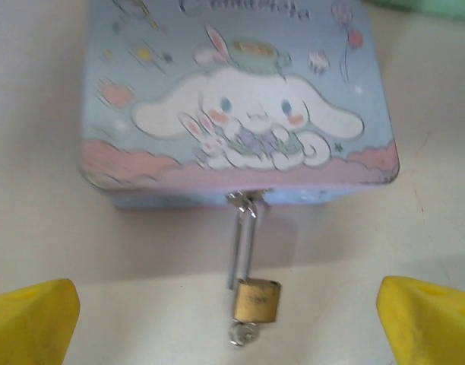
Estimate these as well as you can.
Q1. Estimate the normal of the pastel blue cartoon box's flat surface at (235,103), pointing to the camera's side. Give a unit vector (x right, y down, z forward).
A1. (0.23, -0.24, -0.94)

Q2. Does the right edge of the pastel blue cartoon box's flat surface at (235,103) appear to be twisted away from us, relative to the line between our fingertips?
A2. yes

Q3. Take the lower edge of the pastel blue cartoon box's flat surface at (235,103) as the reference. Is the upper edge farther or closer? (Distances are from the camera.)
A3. farther

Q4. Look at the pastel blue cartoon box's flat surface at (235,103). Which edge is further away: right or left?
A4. the right edge

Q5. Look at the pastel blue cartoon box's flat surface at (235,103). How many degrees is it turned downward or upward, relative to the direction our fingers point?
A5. upward by 41 deg

